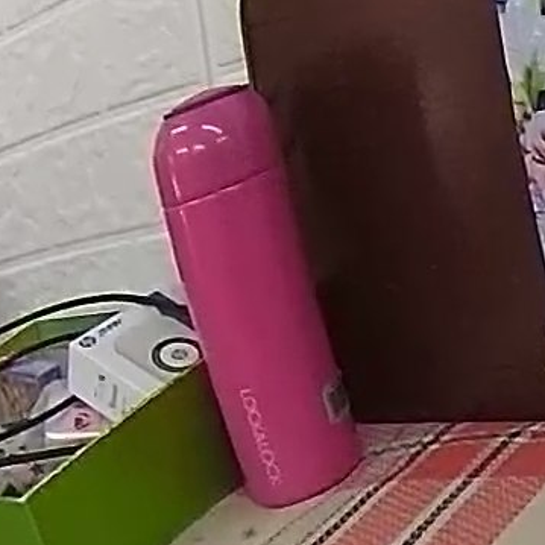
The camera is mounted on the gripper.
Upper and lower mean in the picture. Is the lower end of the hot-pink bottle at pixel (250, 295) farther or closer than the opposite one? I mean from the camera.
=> Farther
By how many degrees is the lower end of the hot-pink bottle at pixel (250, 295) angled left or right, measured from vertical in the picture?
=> Right by 14°
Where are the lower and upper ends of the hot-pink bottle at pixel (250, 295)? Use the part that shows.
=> (310, 498) and (208, 90)
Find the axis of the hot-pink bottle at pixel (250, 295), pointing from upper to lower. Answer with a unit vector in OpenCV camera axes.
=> x=0.29, y=0.94, z=0.16
